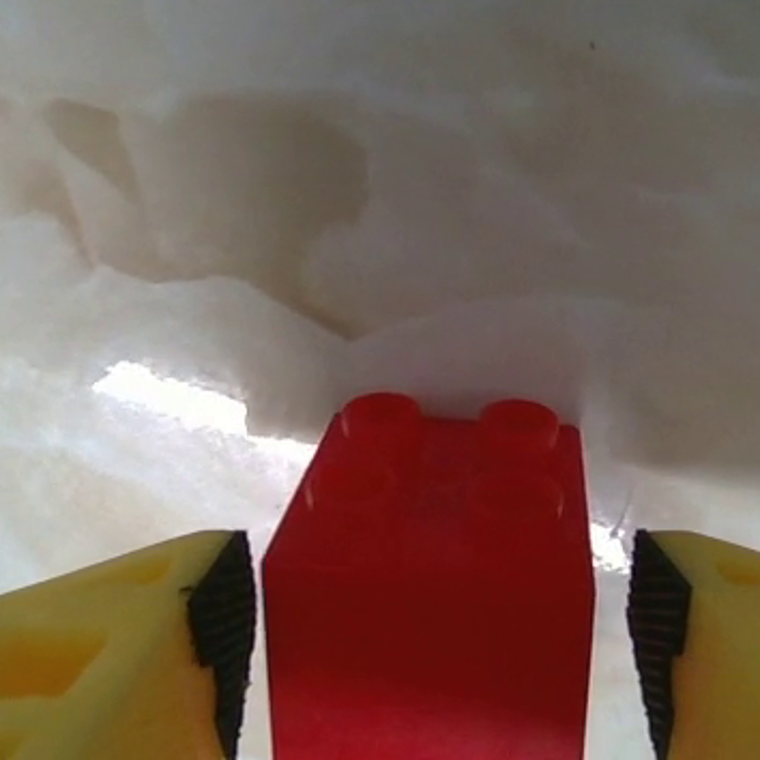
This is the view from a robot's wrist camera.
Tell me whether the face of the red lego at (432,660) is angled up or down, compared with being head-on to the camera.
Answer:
down
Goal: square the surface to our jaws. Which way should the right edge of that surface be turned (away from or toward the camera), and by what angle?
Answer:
turn it 5 degrees away from the camera
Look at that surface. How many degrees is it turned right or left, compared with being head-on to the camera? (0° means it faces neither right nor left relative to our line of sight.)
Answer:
7 degrees left
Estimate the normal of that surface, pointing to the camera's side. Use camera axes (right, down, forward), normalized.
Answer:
(-0.15, 0.38, -0.91)
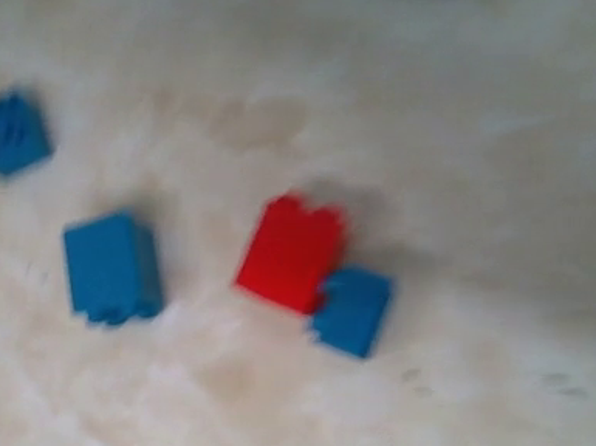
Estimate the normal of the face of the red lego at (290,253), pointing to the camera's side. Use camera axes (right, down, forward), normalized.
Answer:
(-0.15, -0.24, -0.96)
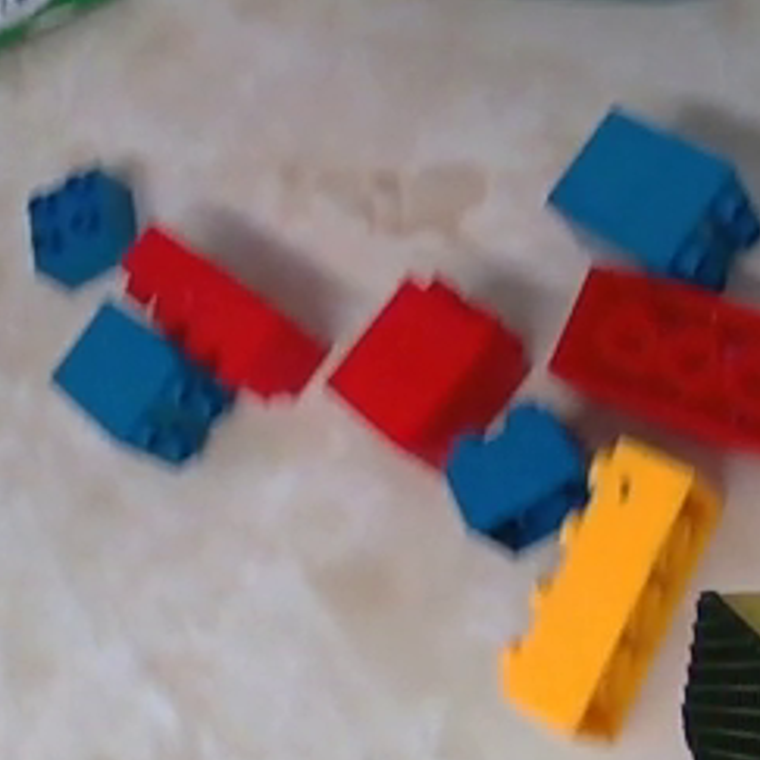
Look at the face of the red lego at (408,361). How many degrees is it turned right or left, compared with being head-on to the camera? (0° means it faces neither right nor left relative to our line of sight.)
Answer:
26 degrees left
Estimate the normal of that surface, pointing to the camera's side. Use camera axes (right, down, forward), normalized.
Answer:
(-0.43, -0.30, -0.85)
